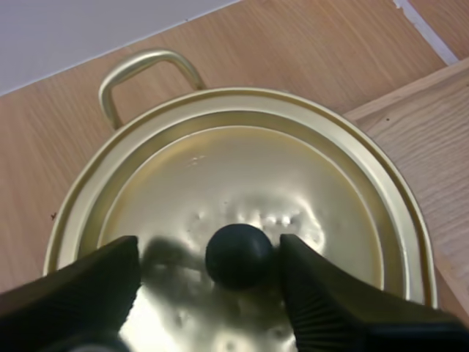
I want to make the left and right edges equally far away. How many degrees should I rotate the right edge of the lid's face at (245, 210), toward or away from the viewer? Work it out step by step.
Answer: Normal (right, down, forward): (0.01, -0.32, -0.95)
Result: turn it toward the viewer by 2°
